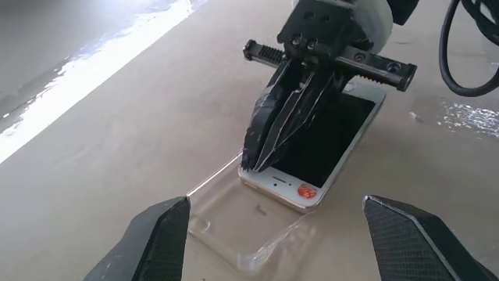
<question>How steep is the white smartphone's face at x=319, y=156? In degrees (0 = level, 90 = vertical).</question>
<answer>6 degrees</answer>
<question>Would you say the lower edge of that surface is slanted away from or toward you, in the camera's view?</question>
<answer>toward me</answer>
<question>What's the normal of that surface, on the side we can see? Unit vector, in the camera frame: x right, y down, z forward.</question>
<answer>(0.03, -0.67, -0.74)</answer>
